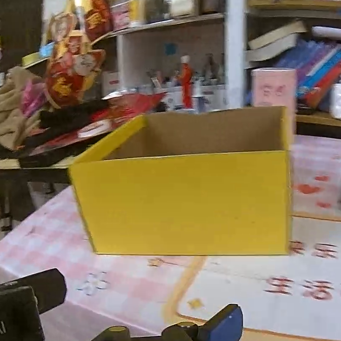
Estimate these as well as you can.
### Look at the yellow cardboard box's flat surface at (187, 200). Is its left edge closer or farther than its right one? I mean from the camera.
Farther.

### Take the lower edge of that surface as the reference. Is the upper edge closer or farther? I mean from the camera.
Closer.

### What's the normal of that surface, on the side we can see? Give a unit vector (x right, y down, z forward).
(-0.29, 0.41, -0.86)

